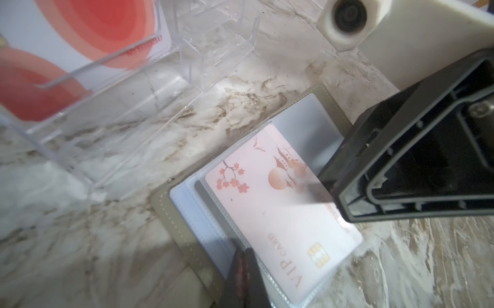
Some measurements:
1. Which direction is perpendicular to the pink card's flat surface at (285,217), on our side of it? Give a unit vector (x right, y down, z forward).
(0.09, -0.32, -0.94)
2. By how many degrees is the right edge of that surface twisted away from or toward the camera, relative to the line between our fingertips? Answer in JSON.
{"direction": "away", "degrees": 5}
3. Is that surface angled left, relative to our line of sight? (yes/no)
no
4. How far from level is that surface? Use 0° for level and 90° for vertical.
18°
